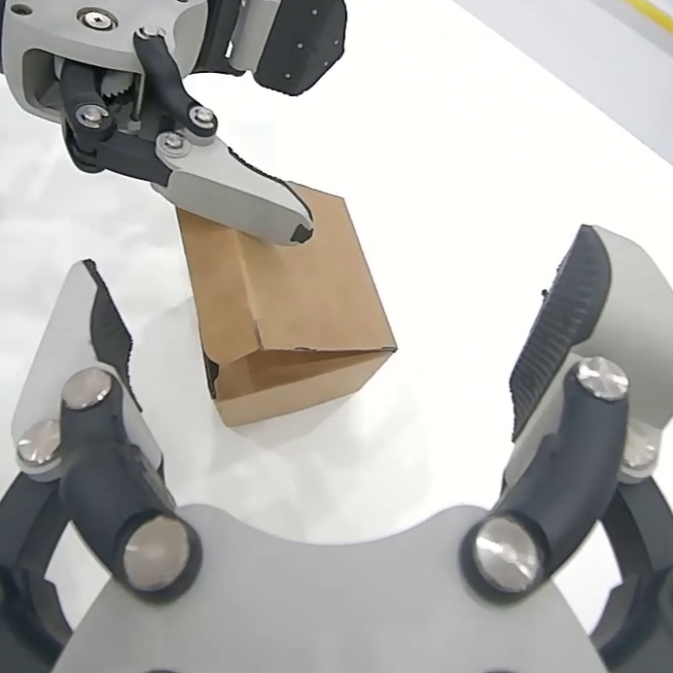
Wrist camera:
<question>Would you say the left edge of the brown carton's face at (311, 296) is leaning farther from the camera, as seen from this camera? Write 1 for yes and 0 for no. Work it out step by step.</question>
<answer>Normal (right, down, forward): [0.69, -0.34, -0.64]
Result: 0</answer>
